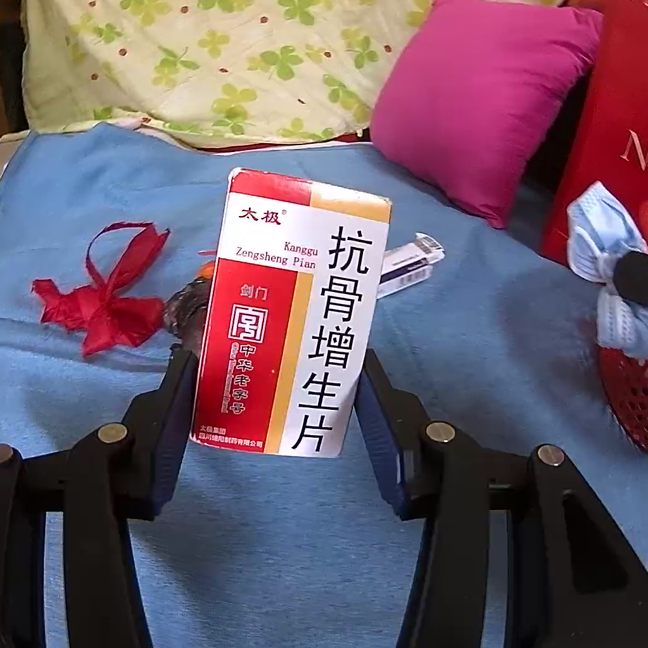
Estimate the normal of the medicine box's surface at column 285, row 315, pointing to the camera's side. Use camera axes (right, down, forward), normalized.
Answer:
(0.22, 0.20, -0.96)
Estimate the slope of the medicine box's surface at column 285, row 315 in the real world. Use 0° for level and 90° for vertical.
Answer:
58 degrees
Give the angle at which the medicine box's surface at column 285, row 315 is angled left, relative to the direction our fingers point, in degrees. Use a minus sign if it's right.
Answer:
-4
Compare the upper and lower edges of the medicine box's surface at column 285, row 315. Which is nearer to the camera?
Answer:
the upper edge
